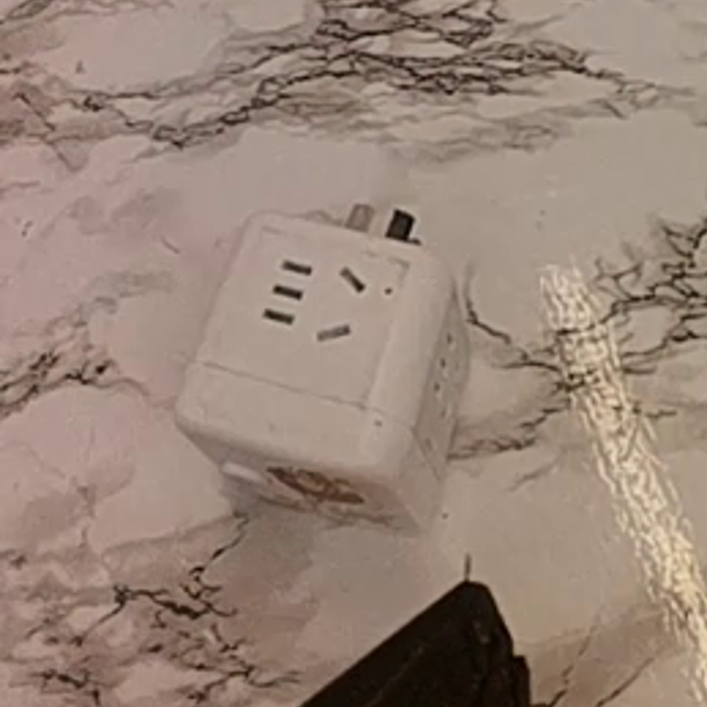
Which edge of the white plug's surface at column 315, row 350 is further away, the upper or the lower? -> Upper.
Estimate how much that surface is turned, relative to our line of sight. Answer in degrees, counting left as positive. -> 15
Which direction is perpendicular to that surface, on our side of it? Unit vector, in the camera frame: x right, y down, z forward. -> x=-0.21, y=-0.37, z=-0.90
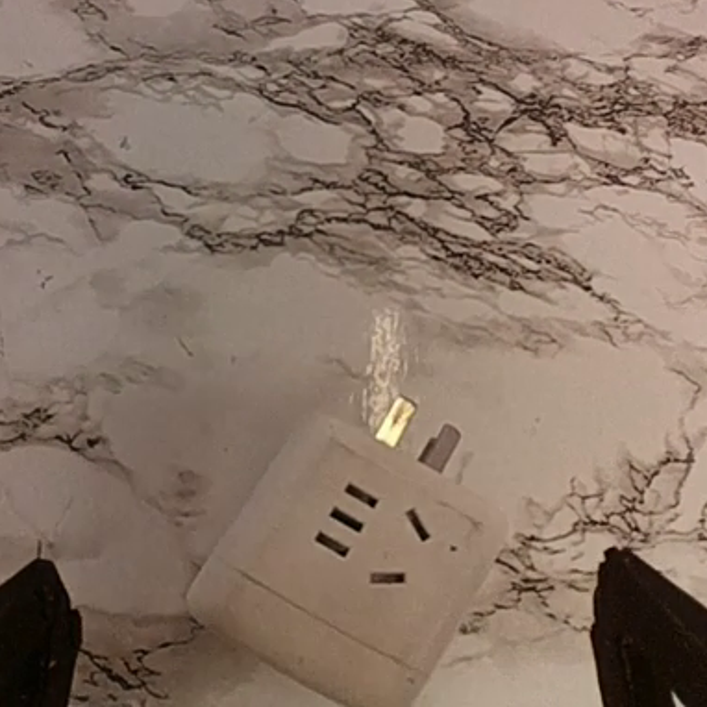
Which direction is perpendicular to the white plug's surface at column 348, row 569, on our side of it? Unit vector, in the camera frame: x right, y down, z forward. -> x=0.11, y=-0.33, z=-0.94
